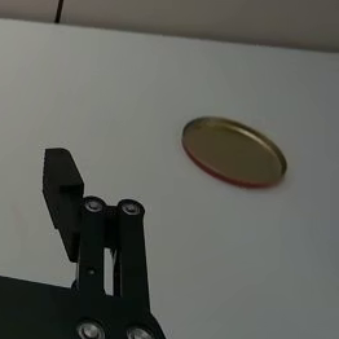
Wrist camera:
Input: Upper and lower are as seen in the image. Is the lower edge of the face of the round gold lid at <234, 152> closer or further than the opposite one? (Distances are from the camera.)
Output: closer
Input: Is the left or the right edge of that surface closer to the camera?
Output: left
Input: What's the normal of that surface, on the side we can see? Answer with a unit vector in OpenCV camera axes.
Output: [0.30, -0.62, -0.73]
